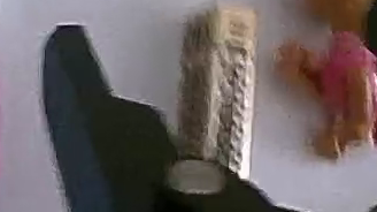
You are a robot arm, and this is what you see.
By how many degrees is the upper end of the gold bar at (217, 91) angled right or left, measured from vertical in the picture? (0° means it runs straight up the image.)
Right by 1 deg.
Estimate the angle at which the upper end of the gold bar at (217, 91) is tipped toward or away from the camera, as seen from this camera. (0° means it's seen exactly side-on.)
Away from the camera by 15 deg.
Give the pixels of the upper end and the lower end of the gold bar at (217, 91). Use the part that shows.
(217, 3) and (213, 179)
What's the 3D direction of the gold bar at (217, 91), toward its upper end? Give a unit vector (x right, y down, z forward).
(0.02, -0.97, 0.23)
